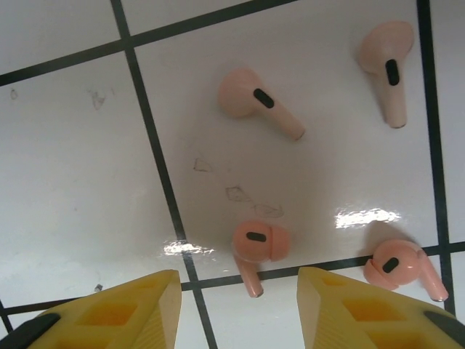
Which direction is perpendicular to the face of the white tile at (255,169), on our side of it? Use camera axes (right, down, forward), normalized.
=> x=-0.11, y=0.22, z=-0.97
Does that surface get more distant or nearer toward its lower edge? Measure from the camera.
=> more distant
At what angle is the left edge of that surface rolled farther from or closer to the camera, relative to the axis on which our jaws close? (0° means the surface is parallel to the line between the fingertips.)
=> farther from the camera by 6°
